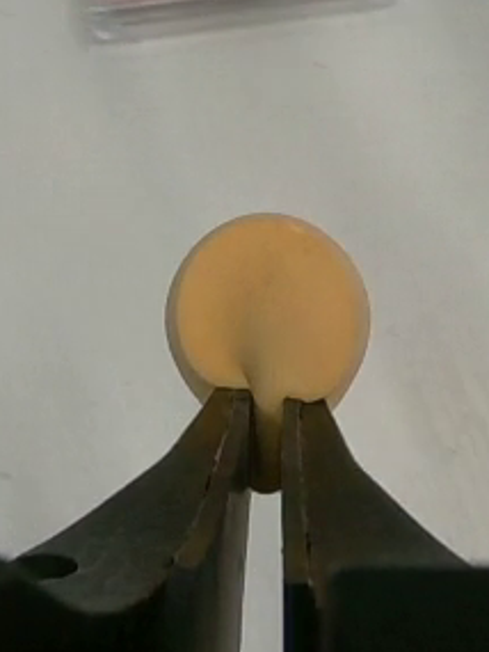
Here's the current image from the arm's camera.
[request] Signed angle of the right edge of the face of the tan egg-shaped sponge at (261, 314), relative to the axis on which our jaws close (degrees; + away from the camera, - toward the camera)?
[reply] -2
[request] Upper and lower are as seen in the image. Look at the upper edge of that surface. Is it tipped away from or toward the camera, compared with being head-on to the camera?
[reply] Away from the camera
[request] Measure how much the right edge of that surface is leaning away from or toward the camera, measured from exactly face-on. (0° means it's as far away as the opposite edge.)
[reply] Toward the camera by 5°
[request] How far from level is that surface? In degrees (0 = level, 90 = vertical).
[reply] 3°
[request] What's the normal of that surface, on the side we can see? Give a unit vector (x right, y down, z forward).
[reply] (-0.10, -0.16, -0.98)
